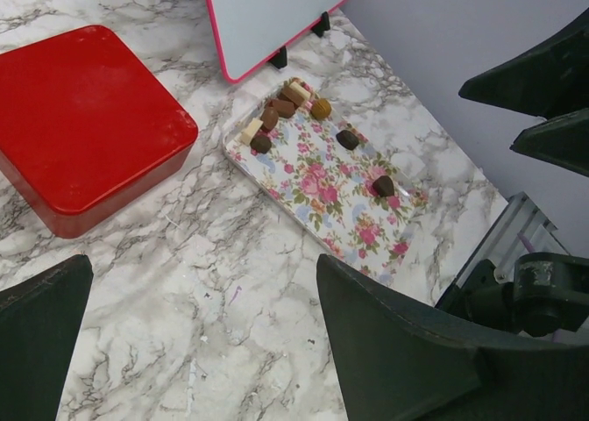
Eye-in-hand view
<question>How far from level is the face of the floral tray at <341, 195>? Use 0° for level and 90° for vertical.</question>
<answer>0 deg</answer>
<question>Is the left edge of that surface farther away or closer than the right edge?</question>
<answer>closer</answer>
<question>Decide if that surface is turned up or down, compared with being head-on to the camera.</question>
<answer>up</answer>
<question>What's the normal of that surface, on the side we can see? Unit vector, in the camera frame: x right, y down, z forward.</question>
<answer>(0.51, -0.39, -0.77)</answer>
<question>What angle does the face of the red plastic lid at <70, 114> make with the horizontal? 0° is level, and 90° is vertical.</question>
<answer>1 deg</answer>
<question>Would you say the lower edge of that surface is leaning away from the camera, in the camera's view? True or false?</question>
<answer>false</answer>
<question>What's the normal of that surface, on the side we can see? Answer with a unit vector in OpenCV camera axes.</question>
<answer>(0.51, -0.40, -0.76)</answer>
